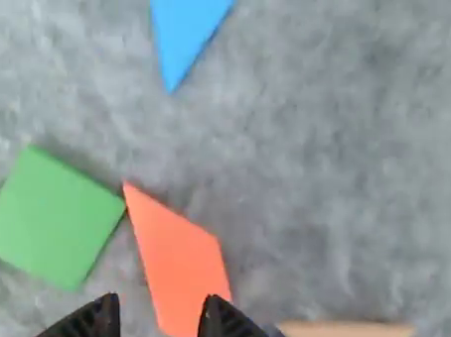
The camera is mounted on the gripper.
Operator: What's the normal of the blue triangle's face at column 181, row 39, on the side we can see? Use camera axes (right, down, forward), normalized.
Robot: x=0.20, y=-0.03, z=-0.98
